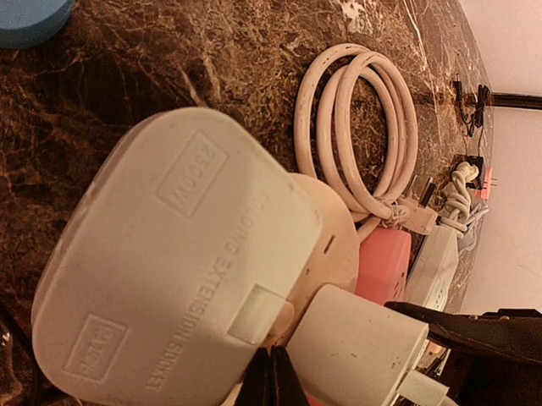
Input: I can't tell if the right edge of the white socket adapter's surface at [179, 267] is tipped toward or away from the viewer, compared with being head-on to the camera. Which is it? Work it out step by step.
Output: Normal (right, down, forward): x=0.64, y=0.17, z=-0.75
Result: away
